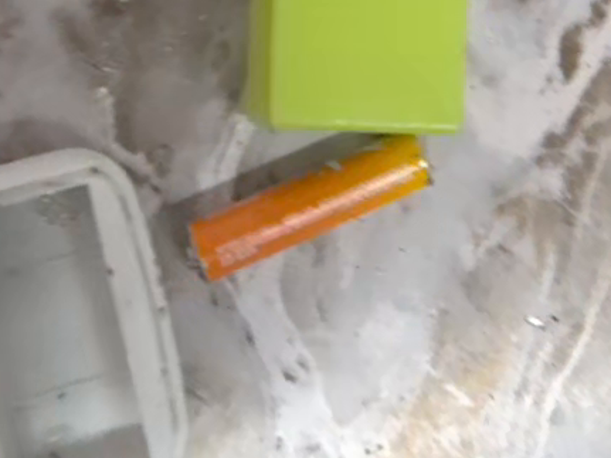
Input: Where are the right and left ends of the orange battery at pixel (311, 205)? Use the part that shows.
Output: (424, 153) and (197, 256)
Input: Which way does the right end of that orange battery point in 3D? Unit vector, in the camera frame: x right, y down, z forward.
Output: x=0.92, y=-0.39, z=0.11
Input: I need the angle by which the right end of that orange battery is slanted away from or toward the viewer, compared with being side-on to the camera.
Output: Away by 7 degrees.
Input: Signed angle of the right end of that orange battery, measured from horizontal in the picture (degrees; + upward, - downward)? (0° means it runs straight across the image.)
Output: 24
